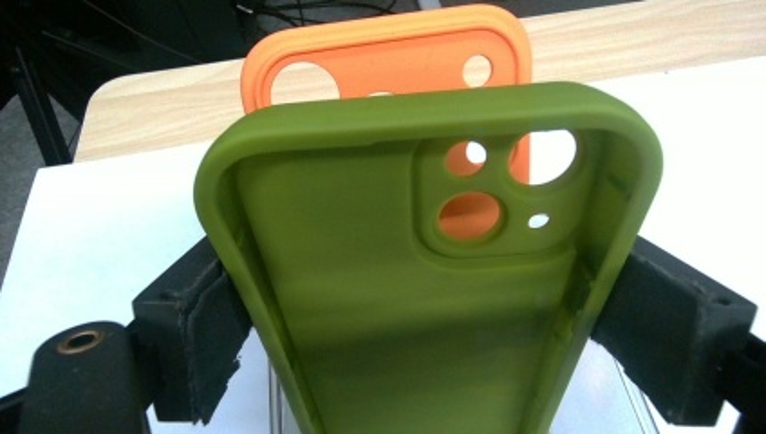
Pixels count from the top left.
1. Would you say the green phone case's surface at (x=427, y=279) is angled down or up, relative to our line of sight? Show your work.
Normal (right, down, forward): (0.04, 0.51, -0.86)
Result: down
